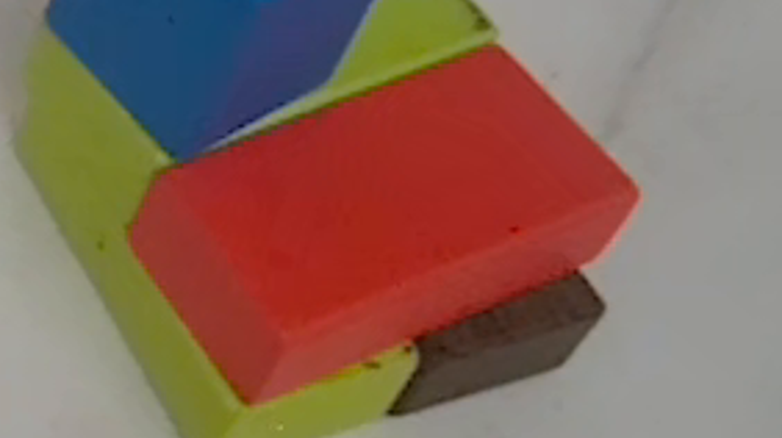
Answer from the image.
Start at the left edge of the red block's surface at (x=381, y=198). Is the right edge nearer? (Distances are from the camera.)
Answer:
Nope.
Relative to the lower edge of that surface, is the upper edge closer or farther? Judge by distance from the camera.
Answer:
Farther.
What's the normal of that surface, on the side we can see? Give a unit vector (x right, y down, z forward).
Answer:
x=0.34, y=-0.60, z=-0.73
